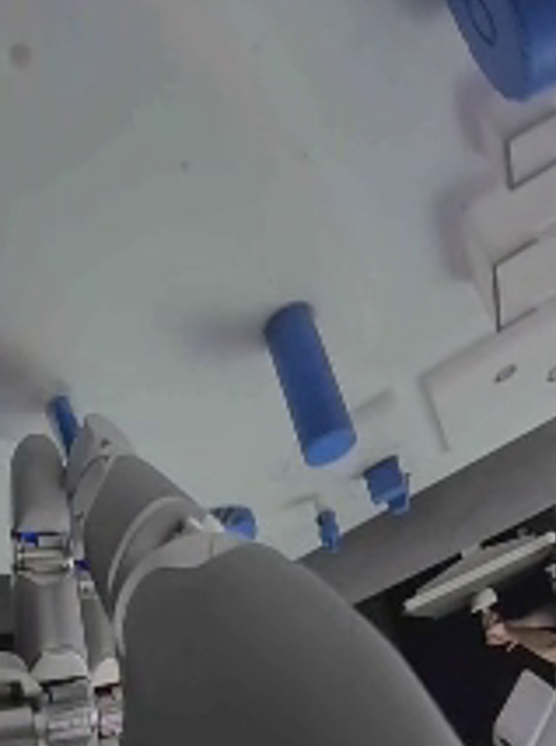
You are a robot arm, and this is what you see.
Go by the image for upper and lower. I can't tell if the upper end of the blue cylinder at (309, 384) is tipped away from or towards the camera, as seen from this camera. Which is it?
away
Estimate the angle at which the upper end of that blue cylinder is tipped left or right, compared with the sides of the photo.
20° left
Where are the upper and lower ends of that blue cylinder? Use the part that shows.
(281, 309) and (336, 459)
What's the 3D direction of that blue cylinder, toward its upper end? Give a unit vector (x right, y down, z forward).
x=-0.33, y=-0.77, z=0.54
